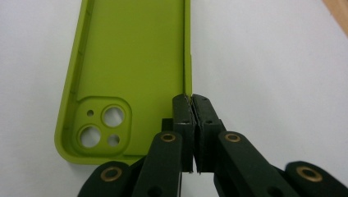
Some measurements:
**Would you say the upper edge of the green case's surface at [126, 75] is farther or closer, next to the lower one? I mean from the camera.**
Farther

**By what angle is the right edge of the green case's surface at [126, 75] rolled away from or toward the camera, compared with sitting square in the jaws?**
Away by 7 degrees

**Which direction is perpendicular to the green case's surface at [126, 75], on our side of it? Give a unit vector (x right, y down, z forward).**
[0.13, -0.26, -0.96]

